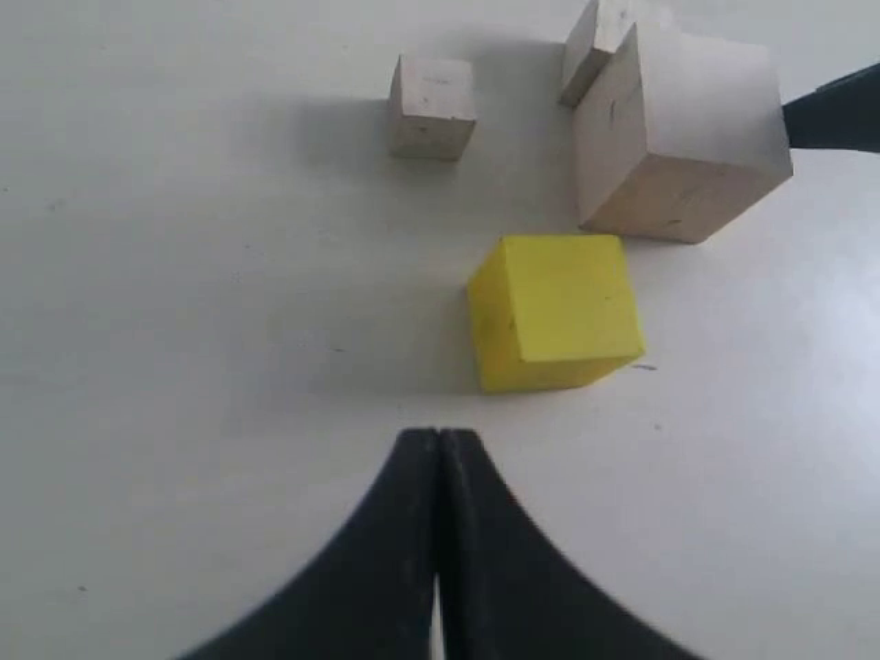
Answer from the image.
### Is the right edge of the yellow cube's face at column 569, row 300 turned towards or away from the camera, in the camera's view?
Away

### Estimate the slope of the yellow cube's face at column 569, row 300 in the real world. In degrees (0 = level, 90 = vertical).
1 degree

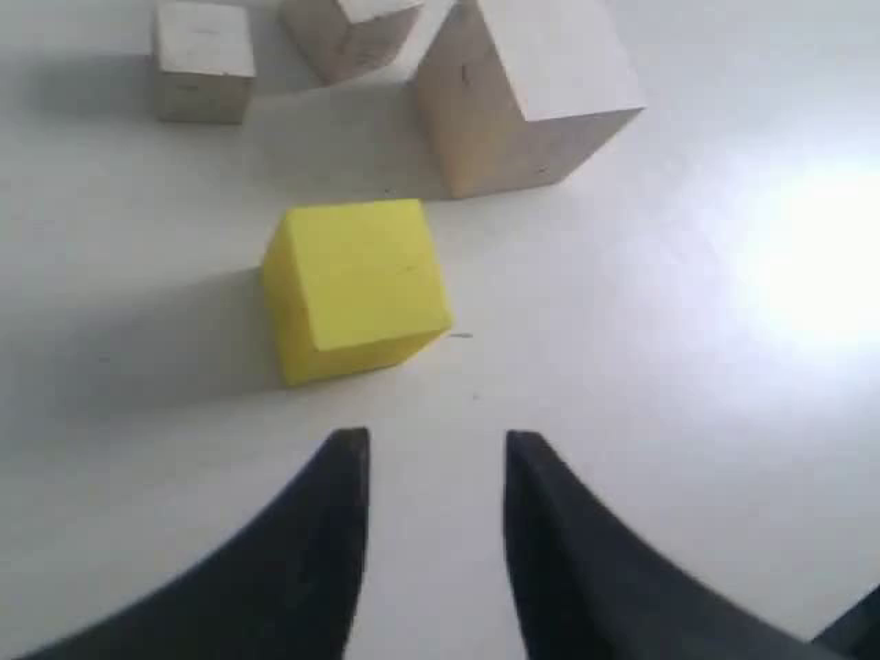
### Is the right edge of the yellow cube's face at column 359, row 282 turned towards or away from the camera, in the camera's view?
Away

